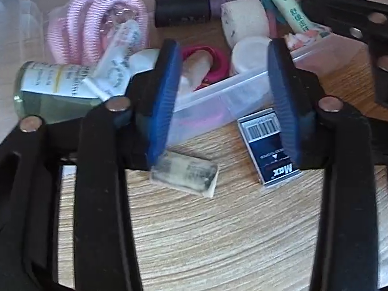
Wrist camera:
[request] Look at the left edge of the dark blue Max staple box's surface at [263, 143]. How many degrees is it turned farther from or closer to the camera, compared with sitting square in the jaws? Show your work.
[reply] Normal (right, down, forward): (-0.06, -0.22, -0.97)
Line between the fingertips: (1.00, 0.03, -0.08)
Result: closer to the camera by 1 deg
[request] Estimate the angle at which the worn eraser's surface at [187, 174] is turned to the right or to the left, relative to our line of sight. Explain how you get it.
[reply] Normal (right, down, forward): (-0.03, -0.22, -0.98)
Result: to the left by 3 deg
